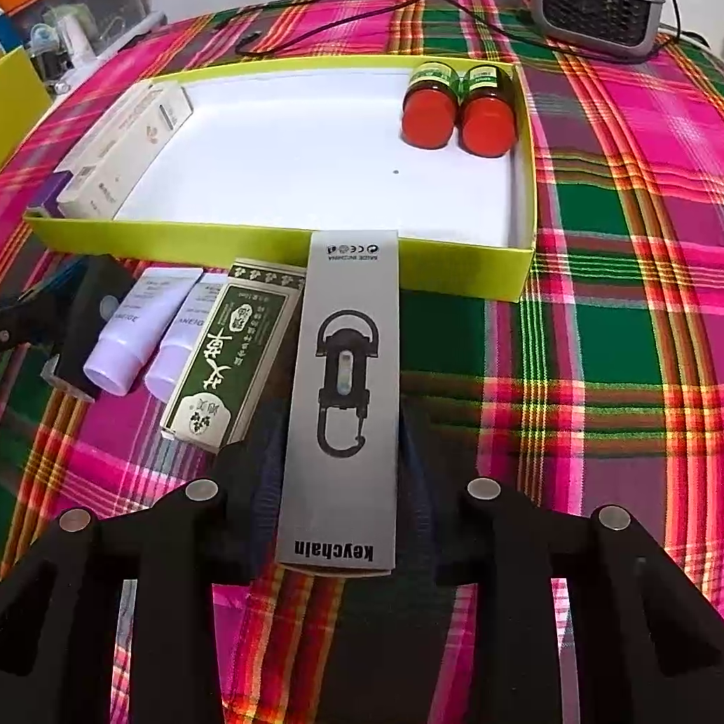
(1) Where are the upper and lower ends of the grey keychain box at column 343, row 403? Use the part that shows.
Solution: column 354, row 229 and column 333, row 575
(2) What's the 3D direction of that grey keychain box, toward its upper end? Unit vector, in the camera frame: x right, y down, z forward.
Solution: (0.04, -0.91, 0.42)
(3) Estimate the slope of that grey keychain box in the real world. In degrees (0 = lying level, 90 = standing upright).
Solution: 0 degrees
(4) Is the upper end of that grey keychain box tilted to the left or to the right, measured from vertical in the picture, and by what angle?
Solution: 3 degrees right
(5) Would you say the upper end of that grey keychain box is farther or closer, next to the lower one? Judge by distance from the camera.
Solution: farther
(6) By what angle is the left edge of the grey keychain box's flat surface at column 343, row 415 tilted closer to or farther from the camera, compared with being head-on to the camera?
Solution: 6 degrees farther
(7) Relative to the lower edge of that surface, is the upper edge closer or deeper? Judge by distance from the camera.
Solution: deeper
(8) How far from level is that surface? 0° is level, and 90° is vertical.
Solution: 3 degrees
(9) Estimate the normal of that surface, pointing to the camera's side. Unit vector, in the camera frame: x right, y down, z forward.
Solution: (-0.06, -0.41, -0.91)
